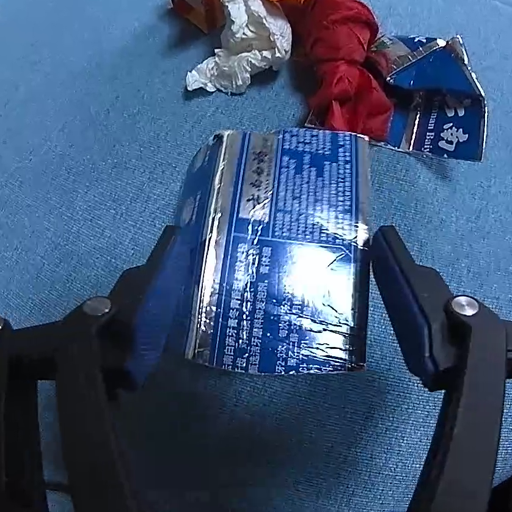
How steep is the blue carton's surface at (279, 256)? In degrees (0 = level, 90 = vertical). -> 2°
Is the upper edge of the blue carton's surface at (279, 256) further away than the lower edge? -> yes
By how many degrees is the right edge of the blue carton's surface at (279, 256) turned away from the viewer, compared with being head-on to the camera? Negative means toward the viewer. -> 0
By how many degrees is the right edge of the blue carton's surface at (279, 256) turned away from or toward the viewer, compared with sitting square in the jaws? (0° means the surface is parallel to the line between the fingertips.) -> toward the viewer by 1°
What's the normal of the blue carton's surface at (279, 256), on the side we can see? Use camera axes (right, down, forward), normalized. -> [-0.06, -0.24, -0.97]
